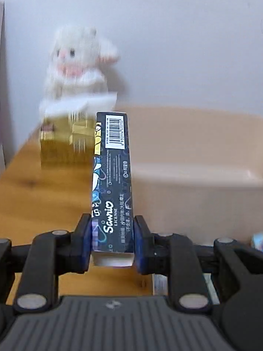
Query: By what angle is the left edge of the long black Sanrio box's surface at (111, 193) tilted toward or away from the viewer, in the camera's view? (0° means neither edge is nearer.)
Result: toward the viewer by 2°
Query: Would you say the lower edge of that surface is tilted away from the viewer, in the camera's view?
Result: no
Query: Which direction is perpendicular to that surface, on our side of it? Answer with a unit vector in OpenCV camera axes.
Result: x=0.08, y=-0.58, z=-0.81
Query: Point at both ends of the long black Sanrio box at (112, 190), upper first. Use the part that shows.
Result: (112, 111) and (112, 267)
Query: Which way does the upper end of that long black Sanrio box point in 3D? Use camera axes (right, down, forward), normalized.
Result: x=-0.04, y=-0.81, z=0.58
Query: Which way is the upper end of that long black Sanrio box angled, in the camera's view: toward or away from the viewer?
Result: away from the viewer
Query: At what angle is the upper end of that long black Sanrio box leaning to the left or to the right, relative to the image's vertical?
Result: 0°
